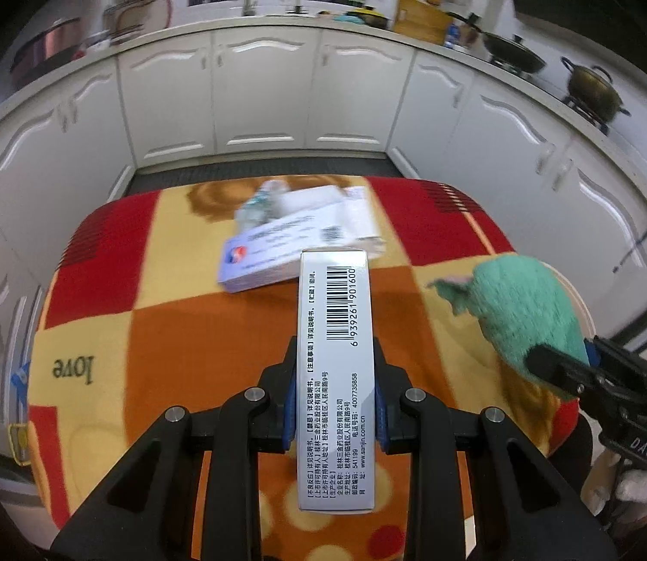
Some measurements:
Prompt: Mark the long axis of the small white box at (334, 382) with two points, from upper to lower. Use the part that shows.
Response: (334, 247) and (335, 513)

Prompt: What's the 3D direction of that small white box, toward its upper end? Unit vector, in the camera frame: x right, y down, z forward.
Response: (0.01, -0.93, 0.37)

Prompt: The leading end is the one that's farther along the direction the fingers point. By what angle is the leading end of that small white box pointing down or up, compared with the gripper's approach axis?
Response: 53 degrees up.

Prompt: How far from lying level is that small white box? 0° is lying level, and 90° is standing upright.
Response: 14 degrees.

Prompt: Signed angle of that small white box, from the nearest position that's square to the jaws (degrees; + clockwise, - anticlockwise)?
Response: 0

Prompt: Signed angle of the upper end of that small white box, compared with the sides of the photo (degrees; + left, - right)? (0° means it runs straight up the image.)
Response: 0

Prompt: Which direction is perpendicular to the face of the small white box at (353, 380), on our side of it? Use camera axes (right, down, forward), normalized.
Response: (-0.06, -0.38, -0.92)

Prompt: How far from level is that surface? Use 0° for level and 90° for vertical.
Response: 17 degrees.

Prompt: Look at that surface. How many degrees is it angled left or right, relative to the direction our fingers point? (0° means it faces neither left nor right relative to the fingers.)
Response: 3 degrees left.

